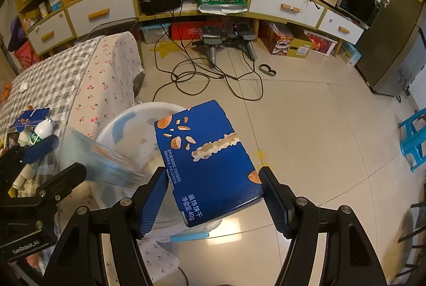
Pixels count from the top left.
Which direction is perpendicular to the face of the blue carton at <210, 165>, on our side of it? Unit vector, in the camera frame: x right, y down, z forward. (-0.06, -0.44, -0.90)
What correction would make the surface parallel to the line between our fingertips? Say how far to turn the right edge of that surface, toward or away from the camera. turn it 3° away from the camera
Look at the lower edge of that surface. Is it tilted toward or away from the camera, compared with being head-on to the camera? toward the camera
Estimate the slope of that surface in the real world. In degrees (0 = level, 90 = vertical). 9°
